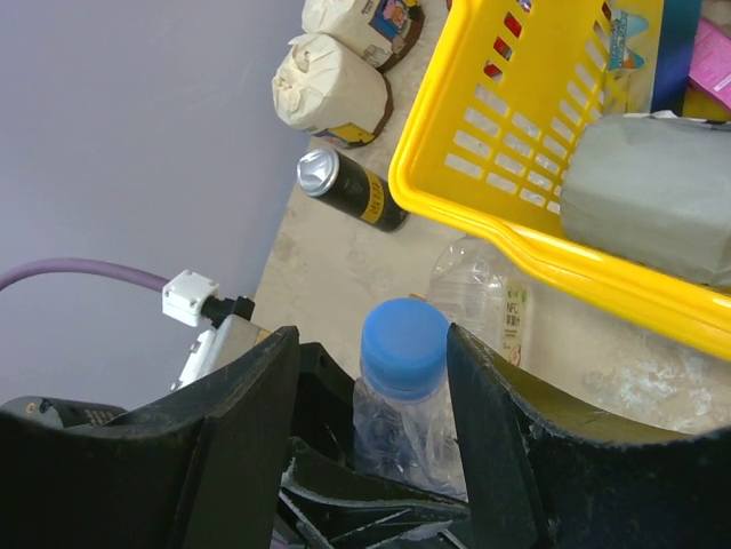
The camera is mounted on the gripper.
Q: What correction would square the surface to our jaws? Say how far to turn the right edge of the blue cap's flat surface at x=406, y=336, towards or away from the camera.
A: 0 degrees
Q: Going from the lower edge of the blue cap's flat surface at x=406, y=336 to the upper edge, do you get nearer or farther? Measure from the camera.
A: Farther
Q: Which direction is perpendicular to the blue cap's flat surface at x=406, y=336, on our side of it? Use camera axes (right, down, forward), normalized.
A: (-0.01, -0.60, -0.80)
